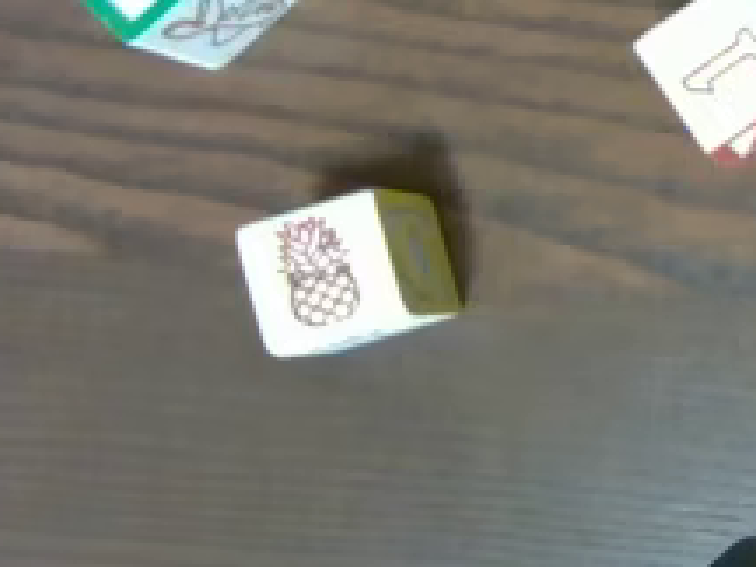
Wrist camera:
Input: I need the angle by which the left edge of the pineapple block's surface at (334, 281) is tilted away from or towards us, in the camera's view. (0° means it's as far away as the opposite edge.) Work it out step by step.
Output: Normal (right, down, forward): [-0.43, 0.00, -0.90]
Result: away from us by 27 deg
